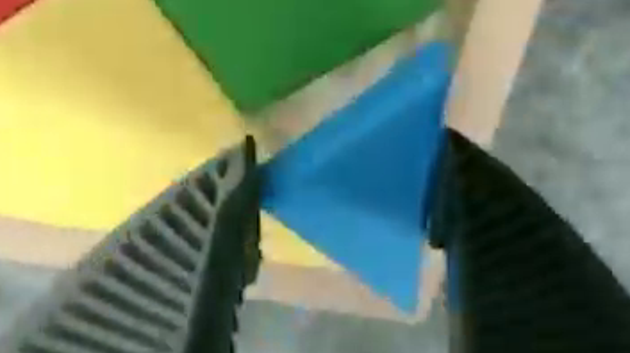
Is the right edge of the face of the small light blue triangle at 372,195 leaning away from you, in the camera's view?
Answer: Yes
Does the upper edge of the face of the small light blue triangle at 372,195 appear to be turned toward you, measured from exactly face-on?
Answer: Yes
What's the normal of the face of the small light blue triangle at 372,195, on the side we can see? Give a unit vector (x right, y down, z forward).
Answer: [0.07, 0.63, -0.77]
